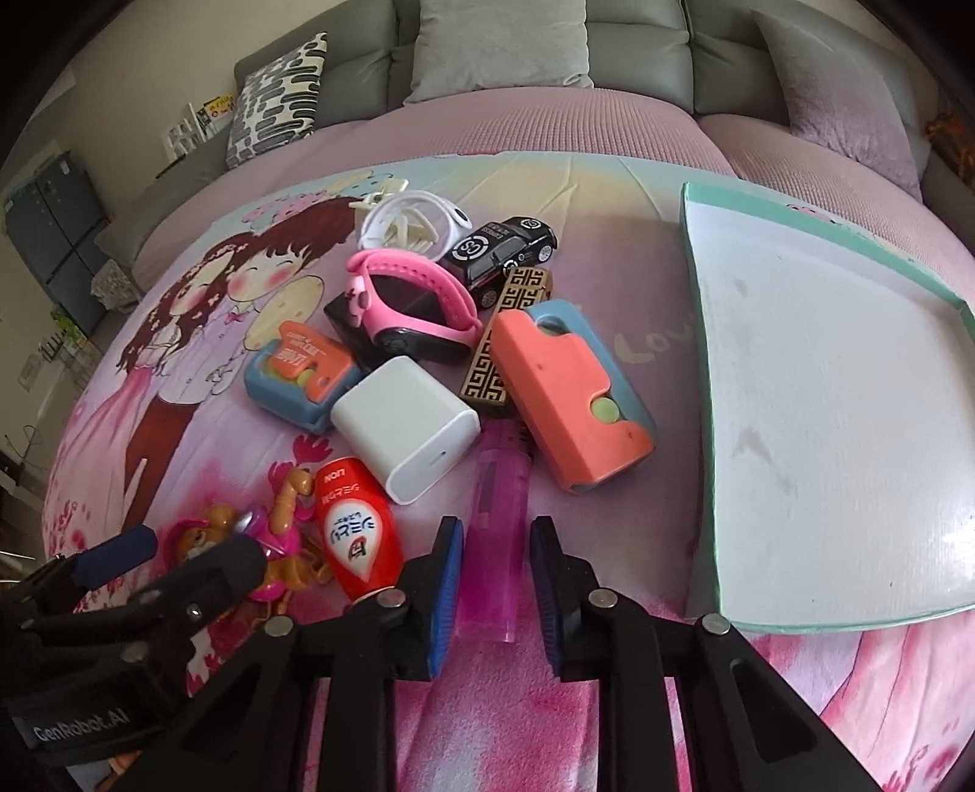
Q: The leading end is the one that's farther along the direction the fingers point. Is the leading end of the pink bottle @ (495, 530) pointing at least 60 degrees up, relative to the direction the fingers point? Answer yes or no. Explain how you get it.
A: Ends: upper (508, 419); lower (482, 640)
Axis, lower to upper (right, down, forward): [0.12, -0.80, 0.59]
Fingers: [0.01, -0.17, 0.99]
Result: No.
